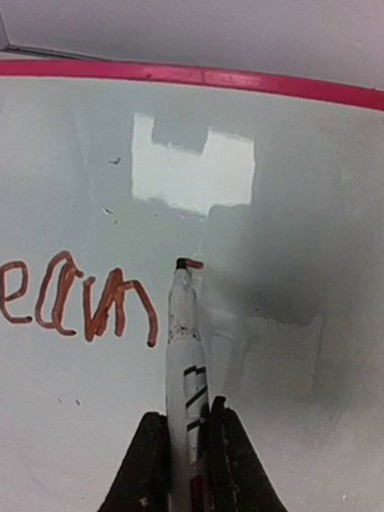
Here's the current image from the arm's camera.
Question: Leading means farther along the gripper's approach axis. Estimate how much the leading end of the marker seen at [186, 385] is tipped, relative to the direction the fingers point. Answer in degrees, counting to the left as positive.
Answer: 1

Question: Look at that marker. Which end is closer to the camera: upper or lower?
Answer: Lower

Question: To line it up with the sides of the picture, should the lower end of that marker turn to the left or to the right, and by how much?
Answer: Turn it left by 1 degree

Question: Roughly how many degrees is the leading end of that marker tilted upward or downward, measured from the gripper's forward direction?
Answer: Up by 3 degrees

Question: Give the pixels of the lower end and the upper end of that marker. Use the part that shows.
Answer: [189, 511] and [183, 259]

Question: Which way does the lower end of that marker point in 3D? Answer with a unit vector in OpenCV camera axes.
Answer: (0.03, 0.57, -0.82)

